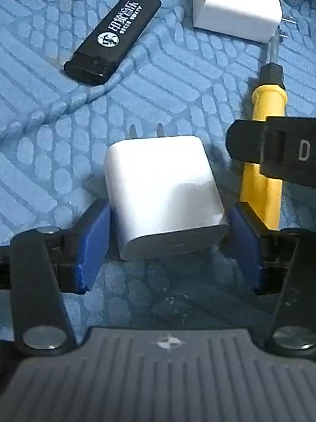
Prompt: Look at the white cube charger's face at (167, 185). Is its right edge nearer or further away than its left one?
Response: Further away.

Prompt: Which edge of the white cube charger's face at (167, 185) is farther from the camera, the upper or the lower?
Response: Upper.

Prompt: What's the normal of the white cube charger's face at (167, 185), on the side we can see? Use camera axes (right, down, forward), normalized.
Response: [0.14, -0.46, -0.88]

